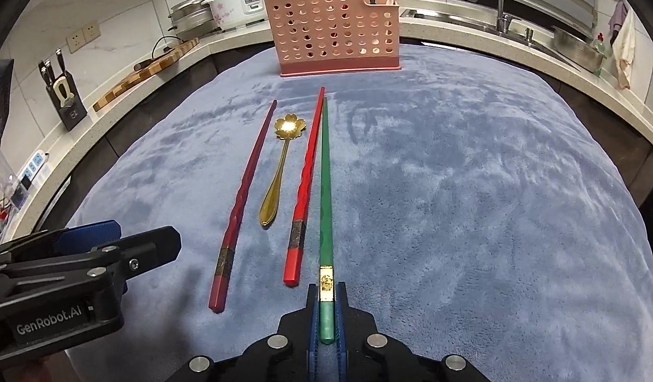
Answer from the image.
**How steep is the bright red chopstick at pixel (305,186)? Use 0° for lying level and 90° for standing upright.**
1 deg

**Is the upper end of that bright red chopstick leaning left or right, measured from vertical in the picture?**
Right

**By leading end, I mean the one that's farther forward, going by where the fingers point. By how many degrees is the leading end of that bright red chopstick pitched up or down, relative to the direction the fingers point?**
39 deg up

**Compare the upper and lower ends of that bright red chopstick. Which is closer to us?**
The lower end

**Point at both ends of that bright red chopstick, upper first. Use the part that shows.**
(323,87) and (290,287)

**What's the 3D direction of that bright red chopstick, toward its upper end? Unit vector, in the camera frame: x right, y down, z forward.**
[0.06, -0.71, 0.70]

